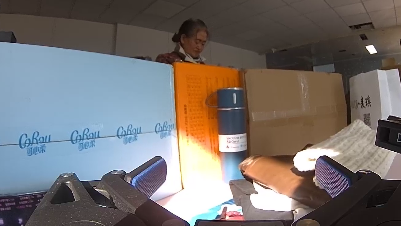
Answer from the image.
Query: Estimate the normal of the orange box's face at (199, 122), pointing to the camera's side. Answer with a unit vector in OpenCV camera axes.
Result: [0.57, -0.06, -0.82]
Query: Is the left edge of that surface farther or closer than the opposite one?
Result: Closer.
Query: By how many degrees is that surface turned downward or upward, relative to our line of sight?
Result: Up by 2°.
